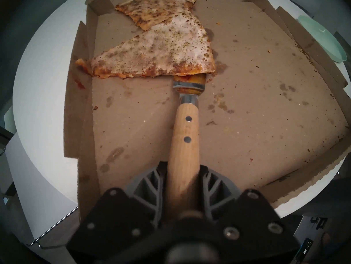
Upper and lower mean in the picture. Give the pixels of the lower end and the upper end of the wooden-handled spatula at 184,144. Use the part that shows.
179,221 and 190,72
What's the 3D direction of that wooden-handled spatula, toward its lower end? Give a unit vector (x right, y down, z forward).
[-0.10, 0.77, -0.63]
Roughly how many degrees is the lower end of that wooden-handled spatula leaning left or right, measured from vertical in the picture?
4° left
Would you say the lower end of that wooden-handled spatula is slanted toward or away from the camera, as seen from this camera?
toward the camera
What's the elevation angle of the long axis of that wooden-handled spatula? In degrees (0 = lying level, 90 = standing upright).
19°
